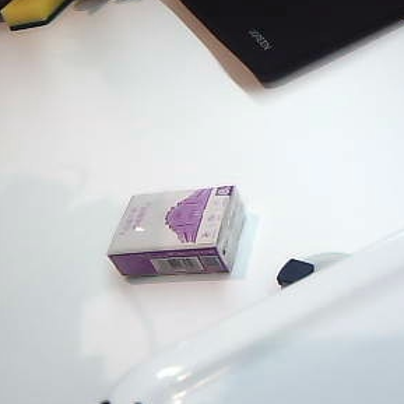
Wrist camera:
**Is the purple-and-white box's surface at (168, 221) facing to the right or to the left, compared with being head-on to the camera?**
Left.

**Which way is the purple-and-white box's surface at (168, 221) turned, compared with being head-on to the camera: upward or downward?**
Up.

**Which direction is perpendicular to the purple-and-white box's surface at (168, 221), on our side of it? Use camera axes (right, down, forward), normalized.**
(-0.33, -0.71, -0.62)

